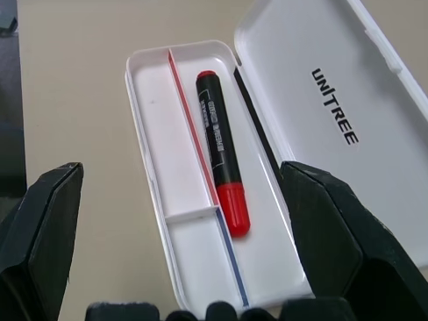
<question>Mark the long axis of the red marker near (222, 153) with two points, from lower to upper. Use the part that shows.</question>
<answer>(239, 236) and (206, 70)</answer>
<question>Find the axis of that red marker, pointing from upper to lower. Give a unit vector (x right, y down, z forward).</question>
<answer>x=0.17, y=0.91, z=-0.38</answer>
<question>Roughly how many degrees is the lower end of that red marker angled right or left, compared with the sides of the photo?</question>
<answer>11° right.</answer>
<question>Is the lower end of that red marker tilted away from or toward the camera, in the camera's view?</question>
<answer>Toward the camera.</answer>
